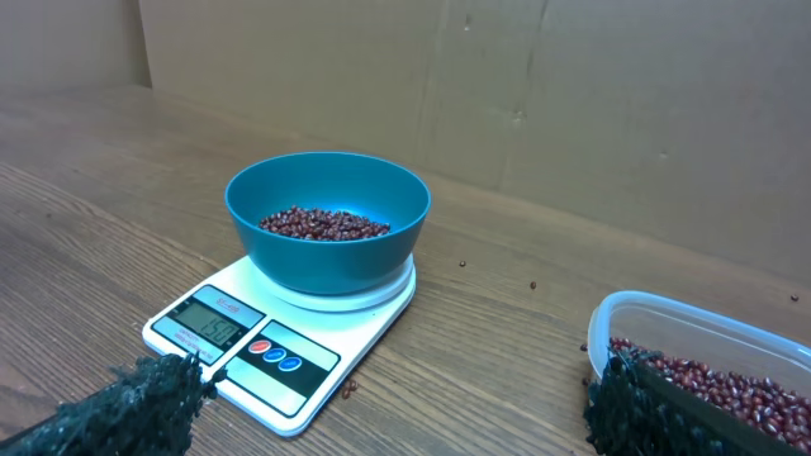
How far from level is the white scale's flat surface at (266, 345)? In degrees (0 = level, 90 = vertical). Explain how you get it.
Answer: Normal (right, down, forward): x=0.06, y=-0.81, z=-0.59
Up: x=0.11, y=-0.86, z=-0.50
Result: 6°
